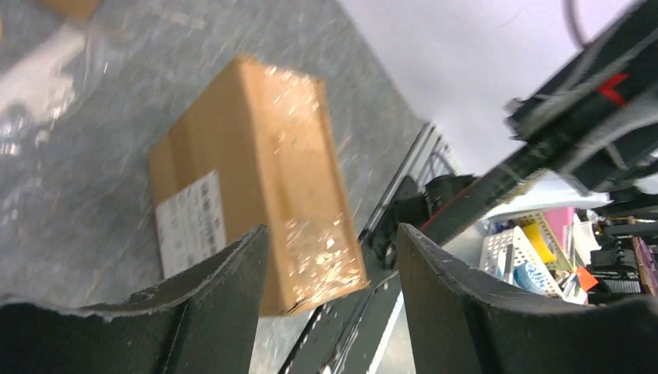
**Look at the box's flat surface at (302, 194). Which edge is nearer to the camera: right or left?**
left

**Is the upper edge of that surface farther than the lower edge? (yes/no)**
yes

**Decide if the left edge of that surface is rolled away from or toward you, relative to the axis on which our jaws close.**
toward

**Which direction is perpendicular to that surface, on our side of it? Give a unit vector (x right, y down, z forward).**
[0.69, -0.26, -0.67]

